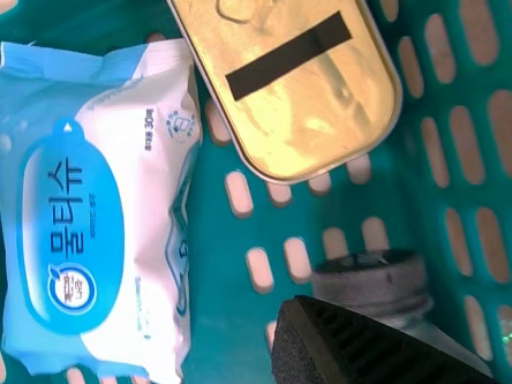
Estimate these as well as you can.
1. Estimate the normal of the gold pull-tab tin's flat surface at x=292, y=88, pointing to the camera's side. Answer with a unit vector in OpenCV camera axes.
x=-0.03, y=-0.01, z=-1.00
